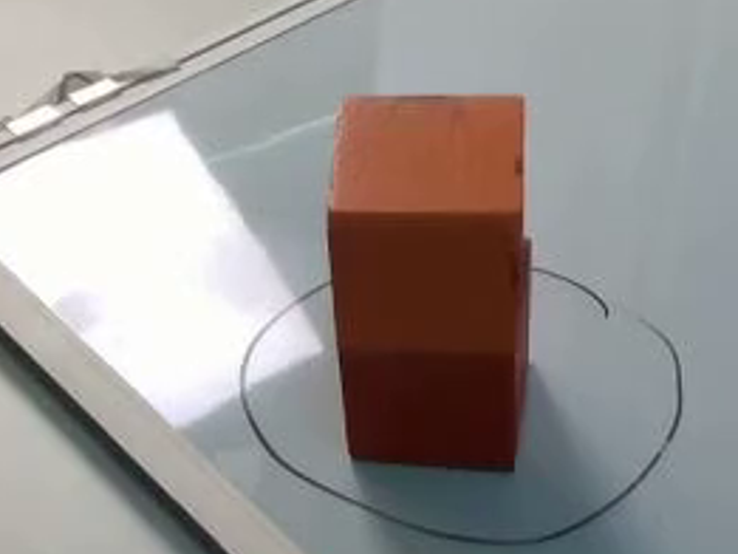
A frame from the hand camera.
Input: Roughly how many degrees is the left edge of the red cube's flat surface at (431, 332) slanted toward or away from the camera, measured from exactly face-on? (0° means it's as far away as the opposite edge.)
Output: Away from the camera by 3°.
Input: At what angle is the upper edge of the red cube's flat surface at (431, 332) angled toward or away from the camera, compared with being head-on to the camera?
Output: Toward the camera by 46°.
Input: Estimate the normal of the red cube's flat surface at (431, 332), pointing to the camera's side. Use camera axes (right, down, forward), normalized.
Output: [-0.06, 0.70, -0.71]
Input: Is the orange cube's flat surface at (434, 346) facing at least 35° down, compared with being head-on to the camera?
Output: Yep.
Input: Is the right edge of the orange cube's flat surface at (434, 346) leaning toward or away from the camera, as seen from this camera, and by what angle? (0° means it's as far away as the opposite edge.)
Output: Toward the camera by 3°.
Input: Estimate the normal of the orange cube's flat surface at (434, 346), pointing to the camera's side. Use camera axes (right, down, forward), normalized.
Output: [-0.06, 0.70, -0.71]
